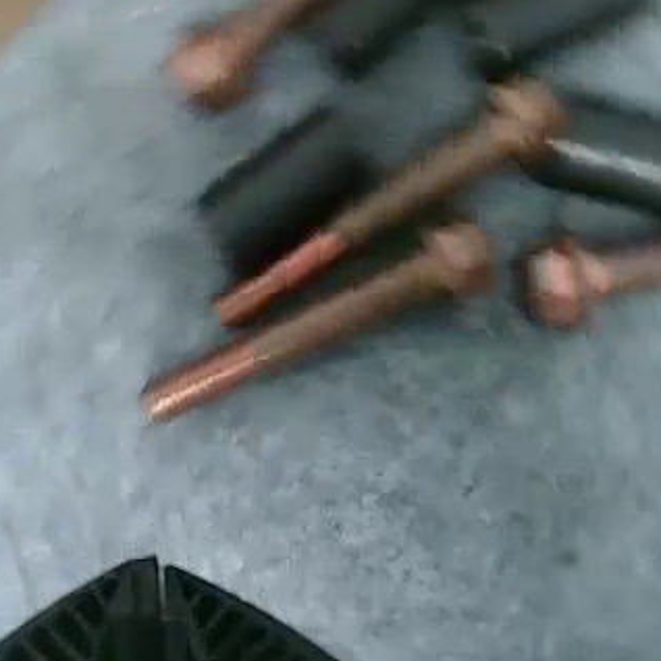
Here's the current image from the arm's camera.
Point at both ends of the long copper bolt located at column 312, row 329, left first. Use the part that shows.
column 144, row 408 and column 491, row 246

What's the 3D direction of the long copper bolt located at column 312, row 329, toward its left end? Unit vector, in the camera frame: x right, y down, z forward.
(-0.91, 0.42, 0.06)

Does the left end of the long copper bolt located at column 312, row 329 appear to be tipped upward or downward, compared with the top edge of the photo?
down

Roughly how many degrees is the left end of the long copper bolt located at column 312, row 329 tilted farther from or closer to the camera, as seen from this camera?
farther by 4°

